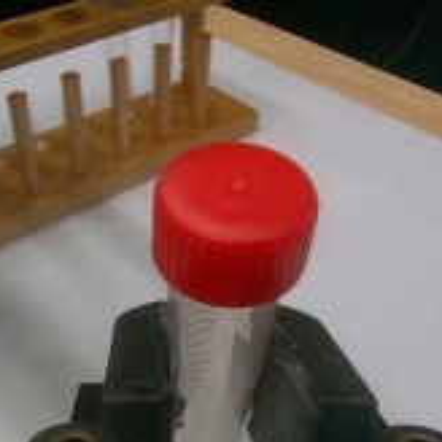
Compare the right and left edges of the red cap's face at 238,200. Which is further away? The right edge.
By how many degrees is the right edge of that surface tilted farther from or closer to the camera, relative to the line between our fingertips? Farther from the camera by 1°.
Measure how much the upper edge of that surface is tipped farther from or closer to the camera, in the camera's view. Farther from the camera by 46°.
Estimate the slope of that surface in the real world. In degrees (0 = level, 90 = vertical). 9°.
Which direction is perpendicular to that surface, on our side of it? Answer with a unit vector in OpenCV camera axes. (0.11, -0.69, -0.71)
